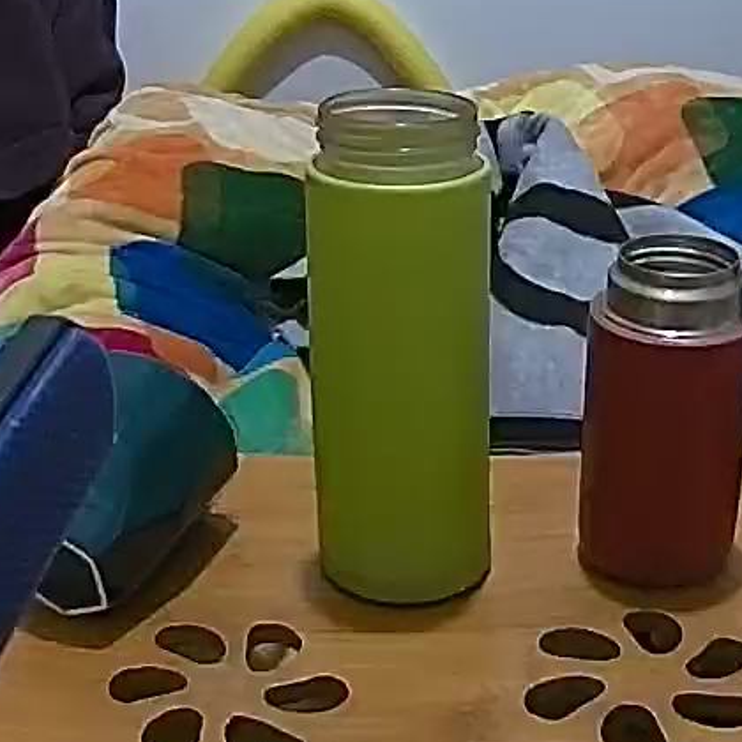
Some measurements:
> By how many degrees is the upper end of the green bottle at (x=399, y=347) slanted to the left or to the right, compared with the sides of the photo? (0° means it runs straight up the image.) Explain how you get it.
Ends: upper (x=389, y=89); lower (x=416, y=603)
Result: To the left by 3°.
